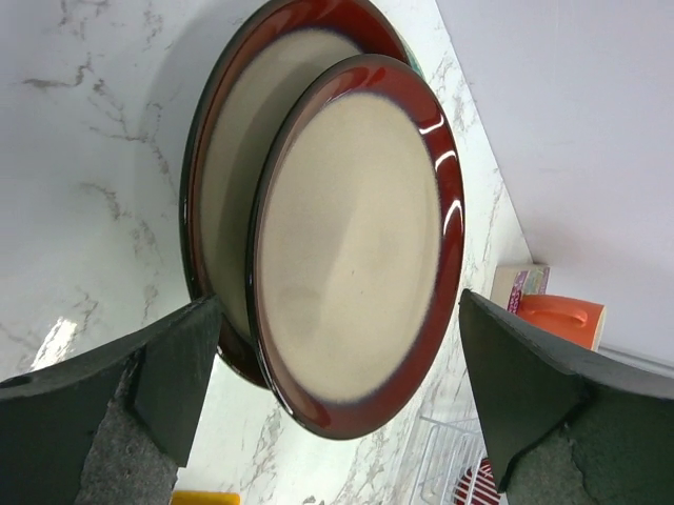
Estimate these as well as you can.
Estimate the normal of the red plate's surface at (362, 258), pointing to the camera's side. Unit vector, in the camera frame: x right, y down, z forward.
(0.77, 0.12, -0.63)
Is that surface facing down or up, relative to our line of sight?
Down.
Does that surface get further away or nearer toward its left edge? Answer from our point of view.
Nearer.
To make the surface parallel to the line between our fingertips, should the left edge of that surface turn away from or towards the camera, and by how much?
Turn it 51° away from the camera.
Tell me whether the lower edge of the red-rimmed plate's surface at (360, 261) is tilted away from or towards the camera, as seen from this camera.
Away.
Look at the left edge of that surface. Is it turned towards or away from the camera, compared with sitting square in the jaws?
Towards.
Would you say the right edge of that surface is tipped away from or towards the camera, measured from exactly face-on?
Away.
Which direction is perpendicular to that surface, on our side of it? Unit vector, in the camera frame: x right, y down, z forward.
(0.77, 0.12, -0.63)
